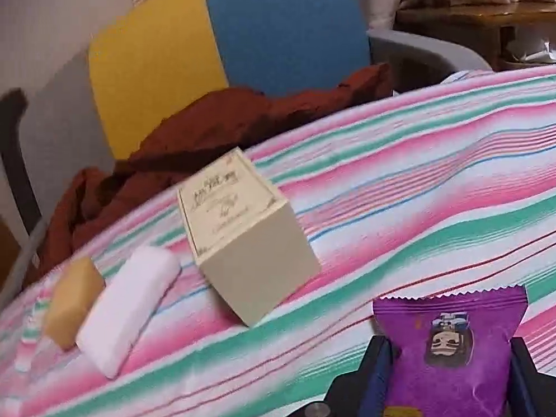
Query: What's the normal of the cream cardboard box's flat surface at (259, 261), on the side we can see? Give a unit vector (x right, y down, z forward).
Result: (0.36, 0.39, -0.85)
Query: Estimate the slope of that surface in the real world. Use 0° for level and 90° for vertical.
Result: 88°.
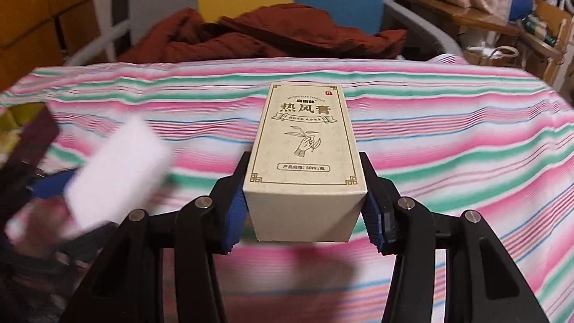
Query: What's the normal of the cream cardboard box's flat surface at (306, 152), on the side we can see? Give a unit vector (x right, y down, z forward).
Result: (-0.02, -0.63, -0.77)
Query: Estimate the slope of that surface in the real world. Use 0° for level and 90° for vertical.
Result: 1°.
